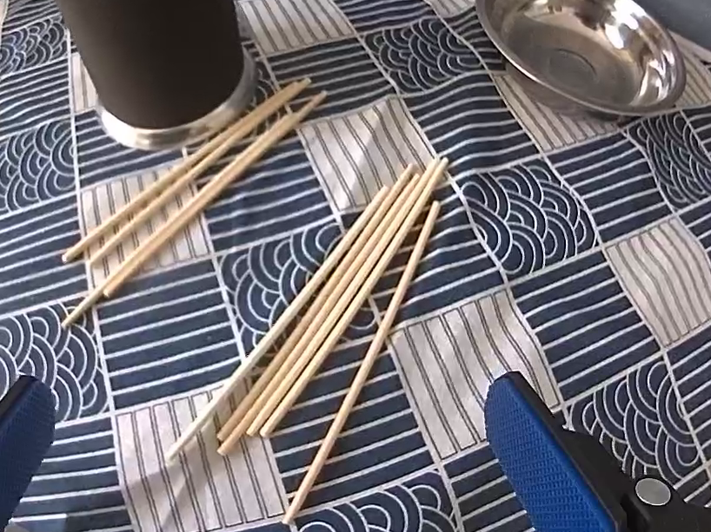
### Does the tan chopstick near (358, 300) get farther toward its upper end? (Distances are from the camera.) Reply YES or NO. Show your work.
Ends: upper (446, 160); lower (262, 436)
Axis, lower to upper (right, down, forward): [0.52, -0.76, 0.39]
Result: YES

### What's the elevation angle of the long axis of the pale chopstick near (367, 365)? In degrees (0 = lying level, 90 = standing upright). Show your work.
Ends: lower (285, 523); upper (438, 202)
Axis, upper to lower (right, down, forward): [-0.40, 0.81, -0.43]
Up: [0.04, -0.44, -0.90]
Result: 1 deg.

